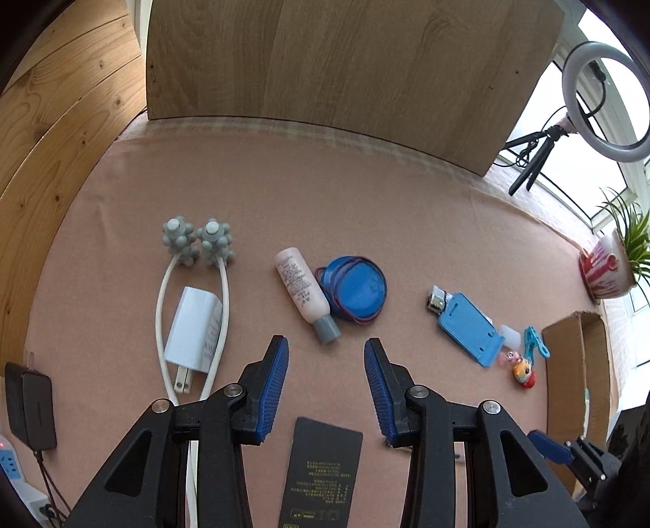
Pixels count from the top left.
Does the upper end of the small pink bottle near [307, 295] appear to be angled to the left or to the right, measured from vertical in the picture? To the left
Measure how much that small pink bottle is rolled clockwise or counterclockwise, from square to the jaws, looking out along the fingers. Counterclockwise by 32 degrees
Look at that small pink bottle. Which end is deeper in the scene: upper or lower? The upper end
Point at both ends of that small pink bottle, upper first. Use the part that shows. [283, 250] and [331, 340]
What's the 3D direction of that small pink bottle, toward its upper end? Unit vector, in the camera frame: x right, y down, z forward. x=-0.48, y=-0.85, z=0.24
